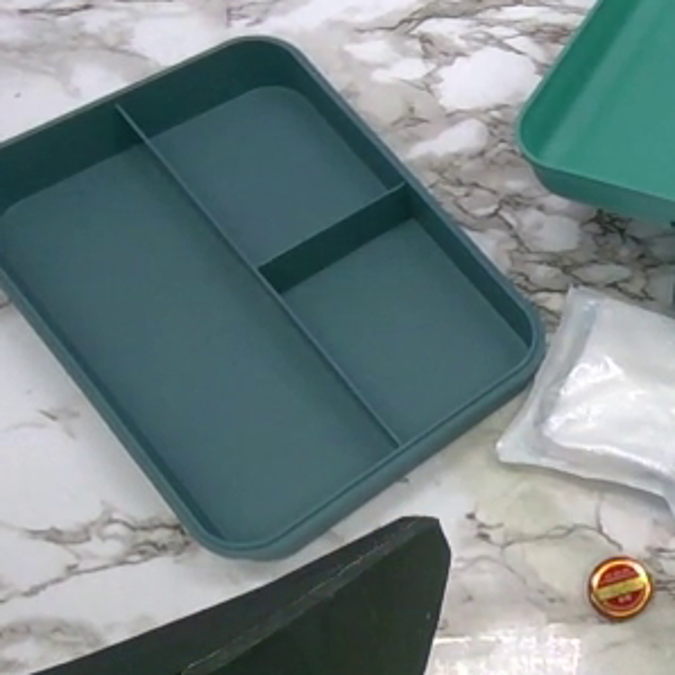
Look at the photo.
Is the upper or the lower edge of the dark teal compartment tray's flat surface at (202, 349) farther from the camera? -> Upper.
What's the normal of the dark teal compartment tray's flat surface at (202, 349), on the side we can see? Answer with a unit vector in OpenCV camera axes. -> x=-0.20, y=-0.46, z=-0.86
